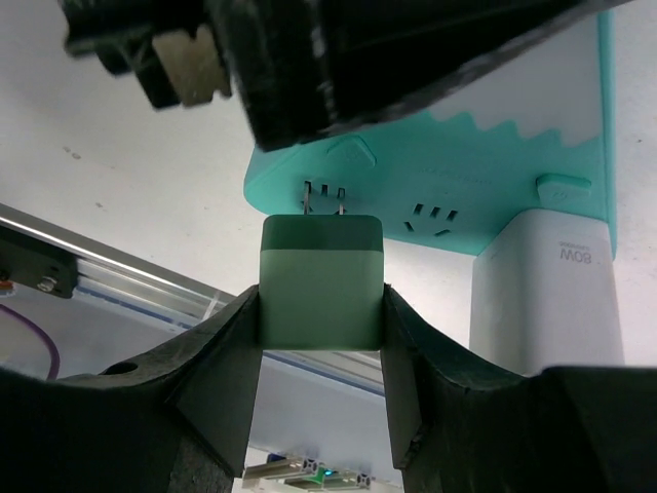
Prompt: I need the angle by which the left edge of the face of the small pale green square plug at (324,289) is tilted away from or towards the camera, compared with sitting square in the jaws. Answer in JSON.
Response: {"direction": "none", "degrees": 0}

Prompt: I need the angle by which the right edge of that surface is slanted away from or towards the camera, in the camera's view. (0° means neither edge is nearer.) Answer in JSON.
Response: {"direction": "towards", "degrees": 2}

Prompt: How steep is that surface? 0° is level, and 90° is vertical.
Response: 62 degrees

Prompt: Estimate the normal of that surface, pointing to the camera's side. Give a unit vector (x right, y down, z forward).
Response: (-0.03, -0.18, -0.98)

